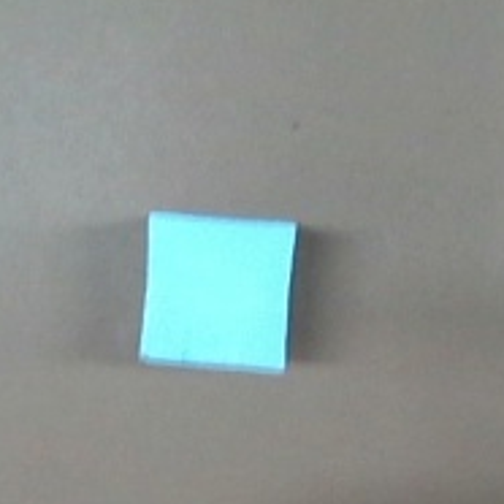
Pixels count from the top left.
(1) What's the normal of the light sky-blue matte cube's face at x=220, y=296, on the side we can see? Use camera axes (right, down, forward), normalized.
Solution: [0.05, 0.05, -1.00]
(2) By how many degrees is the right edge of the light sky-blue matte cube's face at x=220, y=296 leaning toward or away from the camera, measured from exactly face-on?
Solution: 1 degree away from the camera
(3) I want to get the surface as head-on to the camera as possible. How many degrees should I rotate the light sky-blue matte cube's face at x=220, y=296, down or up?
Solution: turn it 5 degrees up
